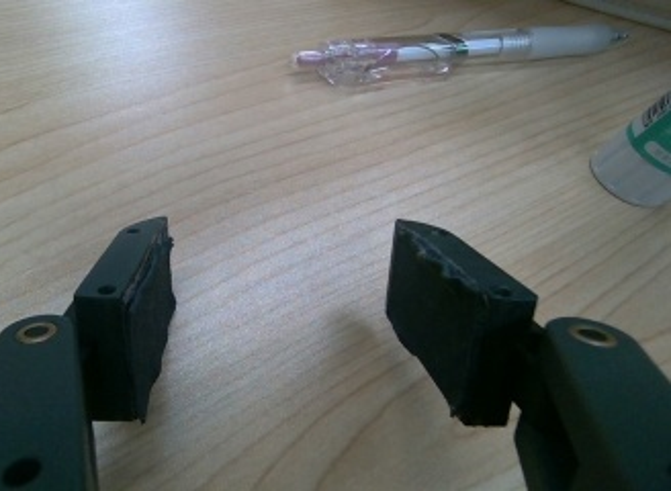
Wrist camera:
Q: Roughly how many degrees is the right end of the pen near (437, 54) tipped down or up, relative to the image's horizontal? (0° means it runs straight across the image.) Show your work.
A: Ends: right (627, 30); left (293, 70)
Result: up by 7°
